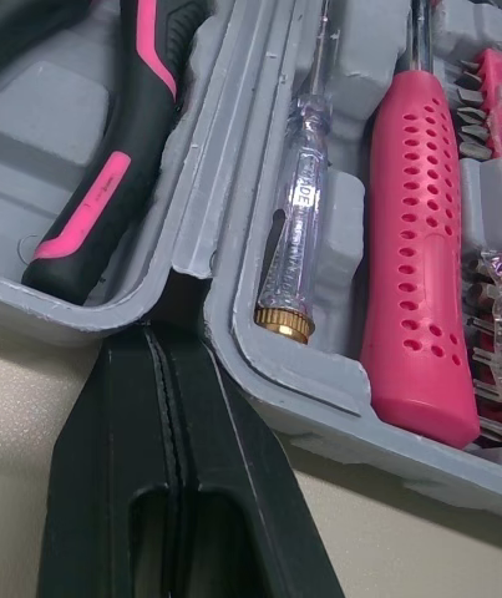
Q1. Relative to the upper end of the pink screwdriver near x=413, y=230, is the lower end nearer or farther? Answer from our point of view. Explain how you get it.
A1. Ends: lower x=413, y=441; upper x=412, y=0
Axis, upper to lower (right, down, forward): [-0.15, 0.83, -0.54]
Result: nearer

